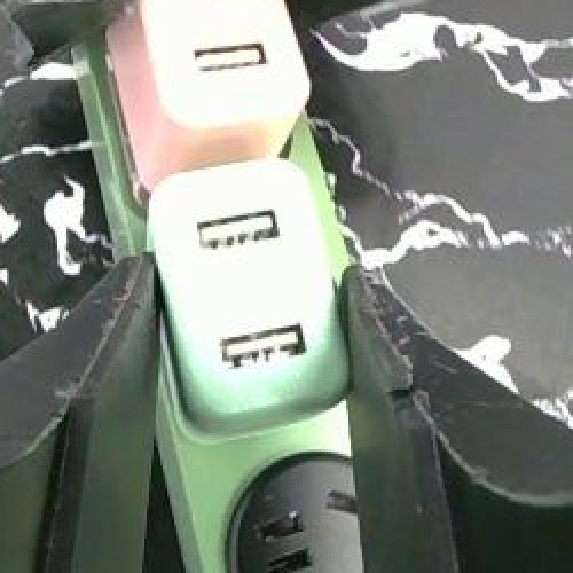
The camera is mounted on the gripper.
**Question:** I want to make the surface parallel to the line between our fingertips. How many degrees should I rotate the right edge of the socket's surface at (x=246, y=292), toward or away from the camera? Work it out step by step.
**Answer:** Normal (right, down, forward): x=0.12, y=-0.20, z=-0.97
Line between the fingertips: x=1.00, y=0.01, z=0.02
Result: turn it 5° toward the camera

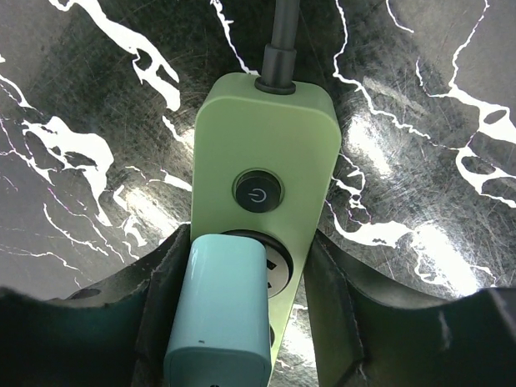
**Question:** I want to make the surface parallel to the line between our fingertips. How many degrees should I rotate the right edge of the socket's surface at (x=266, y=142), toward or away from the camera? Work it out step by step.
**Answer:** Normal (right, down, forward): x=-0.06, y=0.52, z=-0.85
Line between the fingertips: x=1.00, y=-0.01, z=0.01
Result: turn it 5° away from the camera

